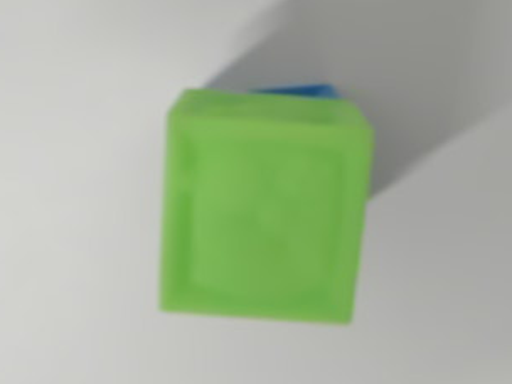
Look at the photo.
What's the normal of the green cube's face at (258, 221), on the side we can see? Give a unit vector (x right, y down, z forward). (-0.01, 0.23, -0.97)
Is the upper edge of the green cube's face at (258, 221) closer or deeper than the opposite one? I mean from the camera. closer
